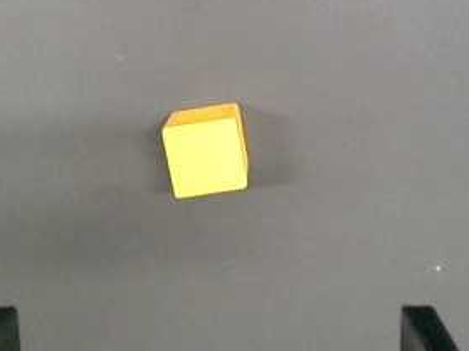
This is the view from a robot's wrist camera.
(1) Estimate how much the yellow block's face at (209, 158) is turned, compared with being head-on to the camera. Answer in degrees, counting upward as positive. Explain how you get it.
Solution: Normal (right, down, forward): [0.00, 0.30, -0.95]
Result: -16
